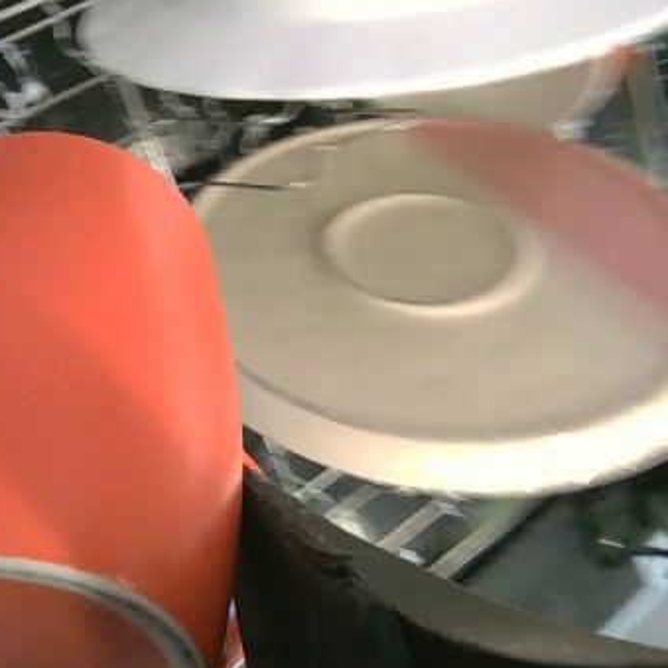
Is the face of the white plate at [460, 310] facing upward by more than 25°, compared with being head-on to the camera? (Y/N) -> Y
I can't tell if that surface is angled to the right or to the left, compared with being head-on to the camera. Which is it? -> Right
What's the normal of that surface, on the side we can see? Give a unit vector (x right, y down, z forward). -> (0.09, -0.71, -0.70)
